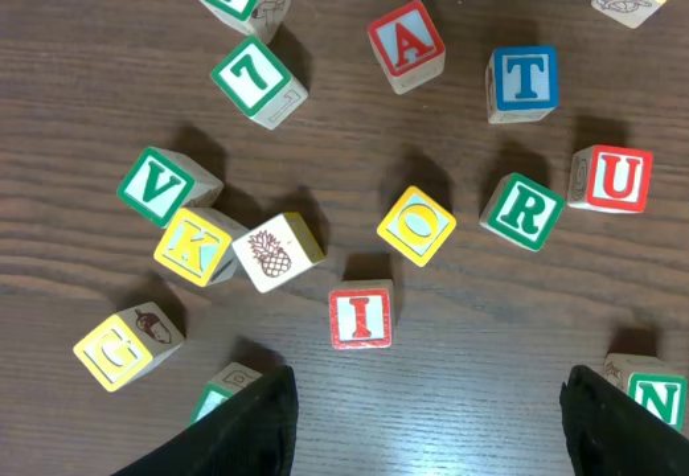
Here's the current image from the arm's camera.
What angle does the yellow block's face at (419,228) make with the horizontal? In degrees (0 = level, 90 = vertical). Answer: 0 degrees
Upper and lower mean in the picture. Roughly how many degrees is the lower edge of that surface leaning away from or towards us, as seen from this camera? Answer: 2 degrees away
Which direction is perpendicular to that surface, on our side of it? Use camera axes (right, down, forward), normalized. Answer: (-0.19, 0.05, -0.98)
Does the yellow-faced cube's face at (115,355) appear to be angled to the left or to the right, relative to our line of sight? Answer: left
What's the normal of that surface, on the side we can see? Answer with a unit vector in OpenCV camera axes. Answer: (-0.21, 0.07, -0.97)
